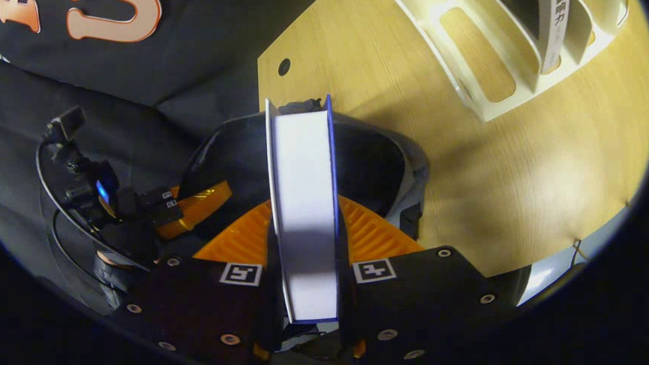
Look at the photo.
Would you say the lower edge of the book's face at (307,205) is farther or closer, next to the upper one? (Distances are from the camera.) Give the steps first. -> Normal (right, down, forward): (0.01, 0.08, -1.00)
Result: farther
